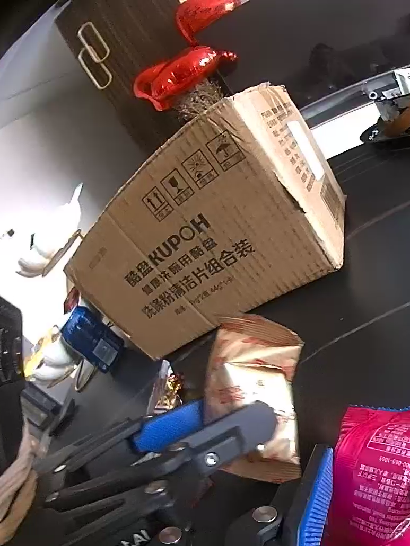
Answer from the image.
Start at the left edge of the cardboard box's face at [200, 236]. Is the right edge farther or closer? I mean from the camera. Closer
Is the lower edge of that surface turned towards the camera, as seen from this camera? No
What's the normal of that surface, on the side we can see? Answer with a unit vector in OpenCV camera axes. (-0.30, 0.59, -0.75)
